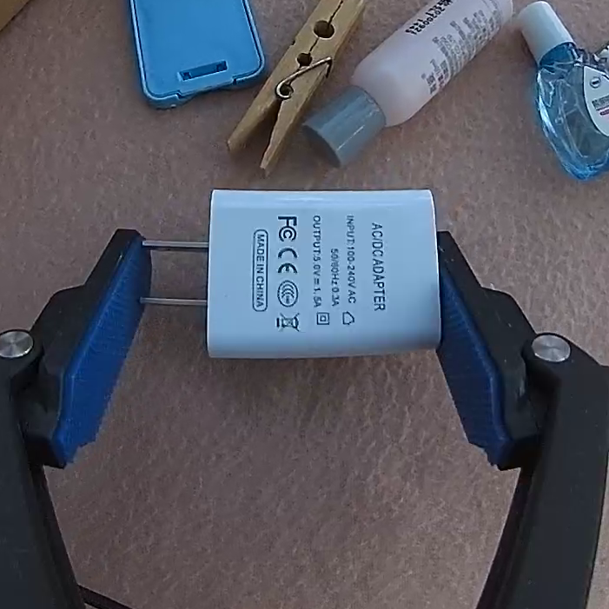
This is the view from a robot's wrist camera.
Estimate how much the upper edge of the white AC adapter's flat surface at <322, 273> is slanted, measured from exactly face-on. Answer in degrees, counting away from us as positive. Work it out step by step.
Normal (right, down, forward): x=0.05, y=-0.05, z=-1.00
Result: 6
